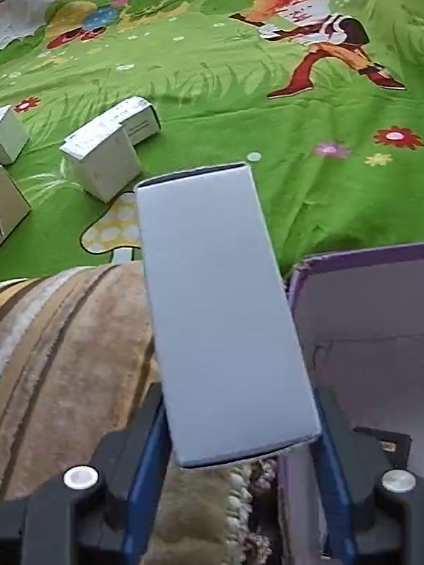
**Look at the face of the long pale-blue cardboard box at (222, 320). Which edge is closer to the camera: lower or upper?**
lower

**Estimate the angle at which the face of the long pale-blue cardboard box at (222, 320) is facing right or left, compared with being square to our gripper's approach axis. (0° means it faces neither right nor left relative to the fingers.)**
right by 1 degree

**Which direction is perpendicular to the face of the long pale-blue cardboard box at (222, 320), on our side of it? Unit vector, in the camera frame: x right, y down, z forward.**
(-0.05, -0.37, -0.93)

